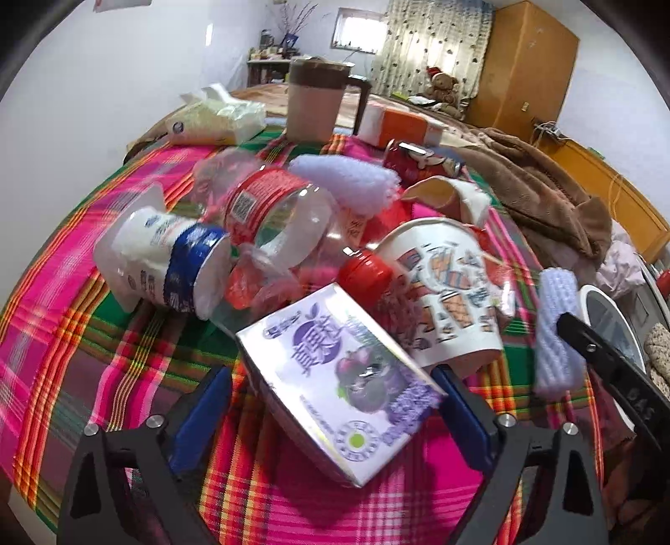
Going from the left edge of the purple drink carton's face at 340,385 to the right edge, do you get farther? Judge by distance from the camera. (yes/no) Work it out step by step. Normal (right, down, forward): [0.15, -0.70, -0.70]
Result: yes
